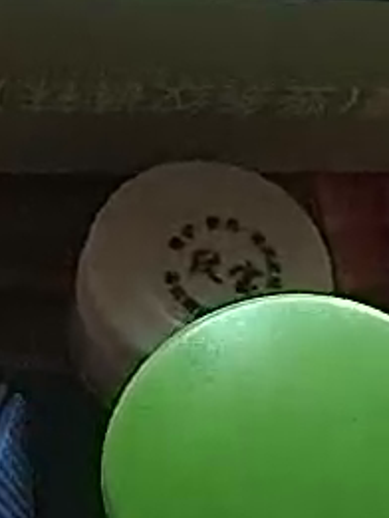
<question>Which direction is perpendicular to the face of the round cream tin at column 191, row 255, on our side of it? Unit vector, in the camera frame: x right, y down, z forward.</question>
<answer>(0.18, -0.48, -0.86)</answer>
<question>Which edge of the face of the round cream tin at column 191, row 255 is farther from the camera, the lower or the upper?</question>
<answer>upper</answer>
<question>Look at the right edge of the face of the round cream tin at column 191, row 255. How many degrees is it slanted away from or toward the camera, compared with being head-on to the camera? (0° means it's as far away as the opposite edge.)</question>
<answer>away by 12°</answer>
